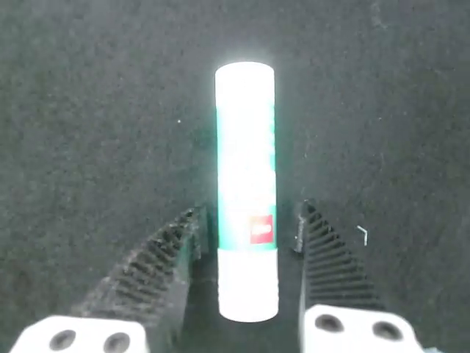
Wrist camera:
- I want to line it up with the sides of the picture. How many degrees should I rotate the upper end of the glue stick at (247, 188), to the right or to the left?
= 0°
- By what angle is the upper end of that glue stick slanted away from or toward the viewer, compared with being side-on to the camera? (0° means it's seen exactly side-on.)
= 0°
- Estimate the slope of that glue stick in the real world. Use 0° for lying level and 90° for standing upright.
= 1°
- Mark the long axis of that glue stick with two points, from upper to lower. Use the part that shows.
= (247, 61) and (246, 321)
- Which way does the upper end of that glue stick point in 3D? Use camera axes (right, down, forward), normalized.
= [0.01, -1.00, 0.04]
